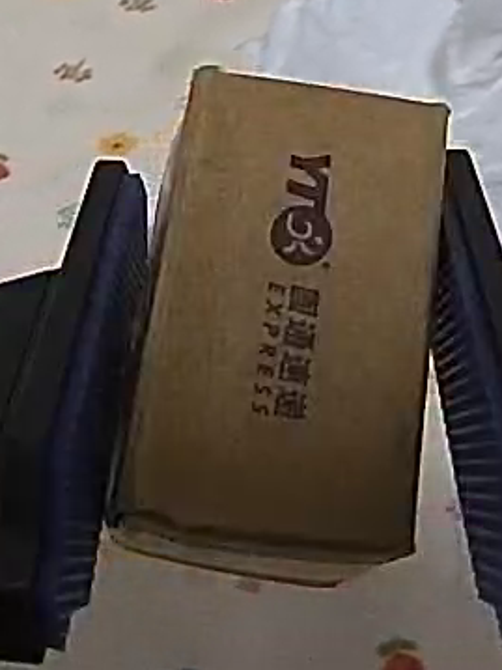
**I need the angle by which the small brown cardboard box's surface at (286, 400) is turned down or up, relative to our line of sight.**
Up by 4°.

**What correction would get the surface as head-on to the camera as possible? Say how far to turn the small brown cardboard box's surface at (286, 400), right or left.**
Turn it left by 6°.

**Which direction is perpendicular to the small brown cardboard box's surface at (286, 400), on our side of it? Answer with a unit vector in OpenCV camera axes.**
x=0.08, y=-0.12, z=-0.99

